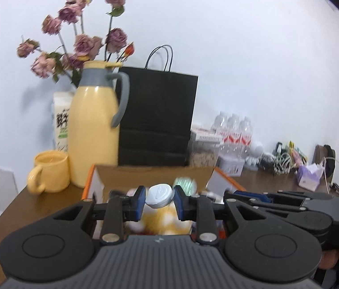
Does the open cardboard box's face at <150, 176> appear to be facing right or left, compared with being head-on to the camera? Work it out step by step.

Normal (right, down, forward): x=0.28, y=0.32, z=-0.90
Result: right

